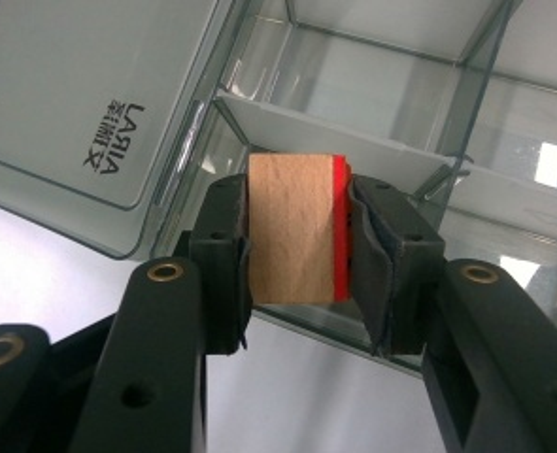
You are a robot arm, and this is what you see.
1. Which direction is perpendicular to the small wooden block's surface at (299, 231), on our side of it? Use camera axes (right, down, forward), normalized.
x=0.02, y=-0.06, z=-1.00
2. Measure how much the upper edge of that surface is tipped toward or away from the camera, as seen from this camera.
away by 3 deg
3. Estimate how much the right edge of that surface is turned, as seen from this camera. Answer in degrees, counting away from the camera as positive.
4
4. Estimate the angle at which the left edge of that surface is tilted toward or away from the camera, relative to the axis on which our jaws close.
0 deg
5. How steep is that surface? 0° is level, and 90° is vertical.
9 deg
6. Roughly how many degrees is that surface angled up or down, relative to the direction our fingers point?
up by 21 deg
